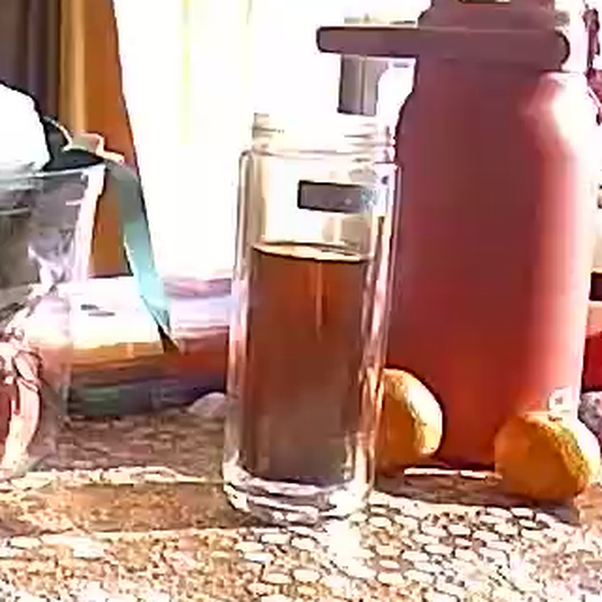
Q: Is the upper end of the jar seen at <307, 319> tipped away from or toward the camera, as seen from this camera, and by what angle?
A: toward the camera by 14°
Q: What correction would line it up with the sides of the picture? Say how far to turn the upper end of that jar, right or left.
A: turn it left by 5°
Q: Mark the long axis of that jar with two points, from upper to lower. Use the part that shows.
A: <325, 119> and <287, 521>
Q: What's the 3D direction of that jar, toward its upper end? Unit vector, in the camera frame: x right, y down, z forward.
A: [0.09, -0.97, -0.23]
